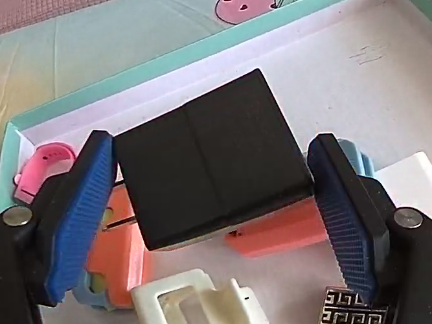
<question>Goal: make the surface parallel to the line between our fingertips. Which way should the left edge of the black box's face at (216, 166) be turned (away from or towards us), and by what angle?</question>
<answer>turn it towards us by 9 degrees</answer>
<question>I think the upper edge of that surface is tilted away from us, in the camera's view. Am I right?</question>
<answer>yes</answer>
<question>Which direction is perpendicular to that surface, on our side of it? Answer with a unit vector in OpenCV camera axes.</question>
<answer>[-0.13, -0.25, -0.96]</answer>
